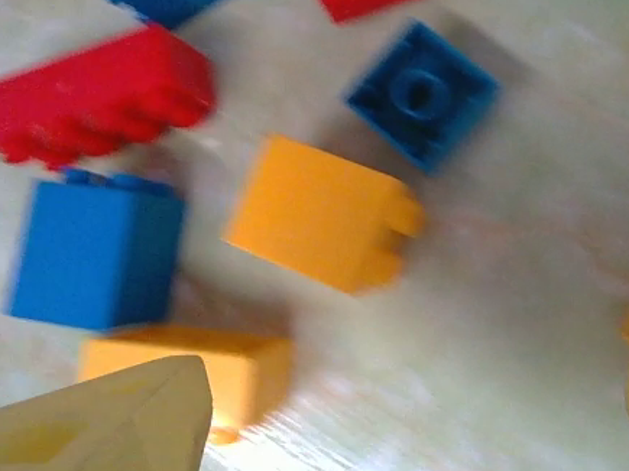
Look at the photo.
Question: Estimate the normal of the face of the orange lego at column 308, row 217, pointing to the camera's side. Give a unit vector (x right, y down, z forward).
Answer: [-0.31, -0.06, -0.95]

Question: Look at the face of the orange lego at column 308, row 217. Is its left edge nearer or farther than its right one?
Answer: Farther

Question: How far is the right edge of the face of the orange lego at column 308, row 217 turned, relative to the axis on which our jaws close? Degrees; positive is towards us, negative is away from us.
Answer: 8

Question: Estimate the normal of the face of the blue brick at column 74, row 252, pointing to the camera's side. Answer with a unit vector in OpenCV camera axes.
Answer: [-0.28, -0.05, -0.96]

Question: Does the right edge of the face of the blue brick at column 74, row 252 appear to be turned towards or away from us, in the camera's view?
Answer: Towards us

